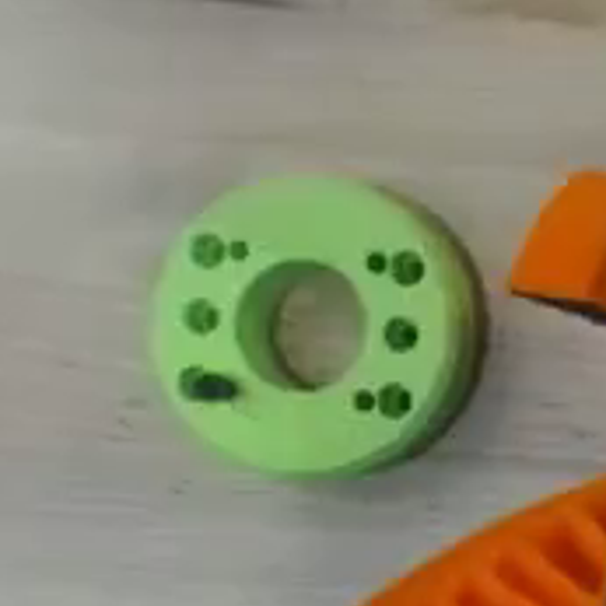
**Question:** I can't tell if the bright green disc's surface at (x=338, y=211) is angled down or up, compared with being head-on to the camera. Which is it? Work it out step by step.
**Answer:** Normal (right, down, forward): x=-0.45, y=-0.09, z=-0.89
Result: Up.

